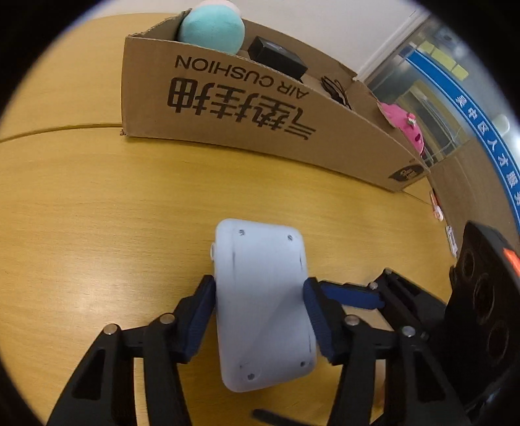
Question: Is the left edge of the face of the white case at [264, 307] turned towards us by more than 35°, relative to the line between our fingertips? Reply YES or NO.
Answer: NO

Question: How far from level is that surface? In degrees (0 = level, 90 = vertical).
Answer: 5°

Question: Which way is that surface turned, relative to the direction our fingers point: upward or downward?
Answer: upward

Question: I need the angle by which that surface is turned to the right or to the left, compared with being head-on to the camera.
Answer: to the right by 21°

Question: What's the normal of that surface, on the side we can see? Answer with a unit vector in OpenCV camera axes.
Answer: (0.34, -0.43, -0.84)

